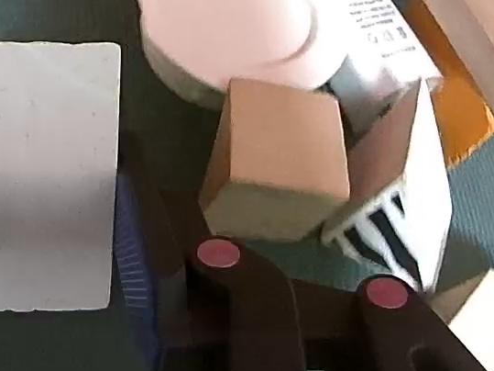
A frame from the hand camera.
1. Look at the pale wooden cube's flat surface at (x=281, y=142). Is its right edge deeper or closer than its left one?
Deeper.
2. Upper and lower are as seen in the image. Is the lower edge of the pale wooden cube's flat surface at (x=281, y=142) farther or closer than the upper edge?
Closer.
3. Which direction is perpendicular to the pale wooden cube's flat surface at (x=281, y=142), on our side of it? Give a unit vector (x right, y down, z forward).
(0.37, -0.44, -0.82)
